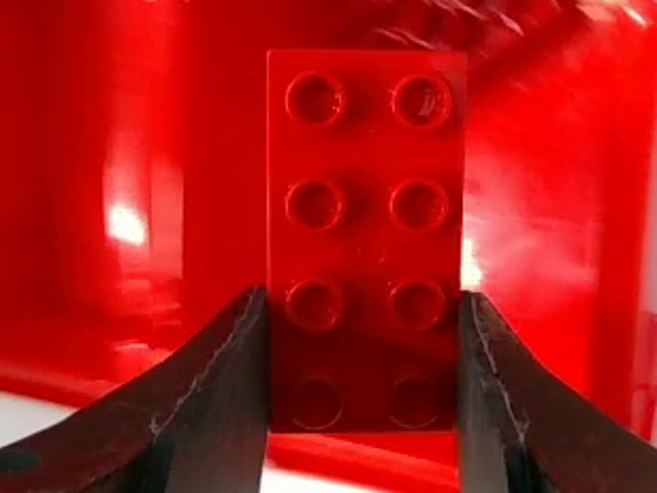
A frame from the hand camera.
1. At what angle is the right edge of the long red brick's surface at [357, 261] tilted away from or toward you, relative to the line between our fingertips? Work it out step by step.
Normal (right, down, forward): (-0.08, 0.13, -0.99)
Line between the fingertips: (1.00, 0.00, -0.09)
Result: Away by 1°.
